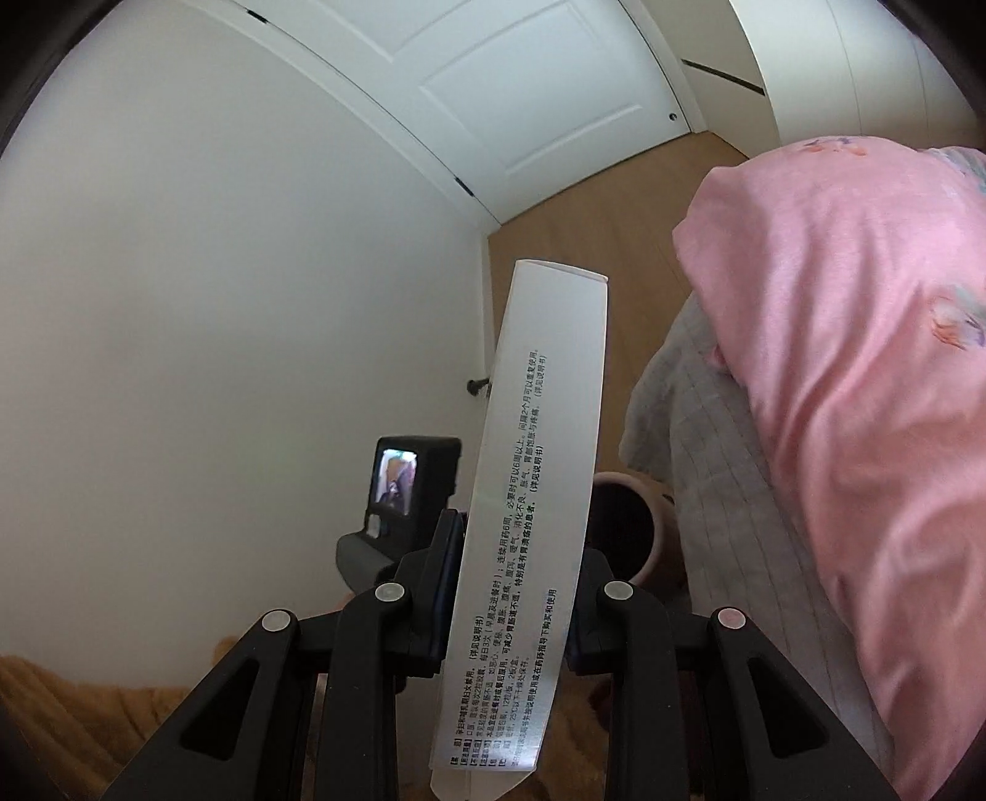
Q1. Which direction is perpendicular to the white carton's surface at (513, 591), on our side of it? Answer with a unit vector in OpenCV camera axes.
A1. x=0.10, y=-0.33, z=-0.94

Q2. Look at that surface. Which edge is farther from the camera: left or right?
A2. The right edge.

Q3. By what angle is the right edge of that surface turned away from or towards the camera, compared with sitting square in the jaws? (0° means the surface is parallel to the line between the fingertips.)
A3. 6 deg away from the camera.

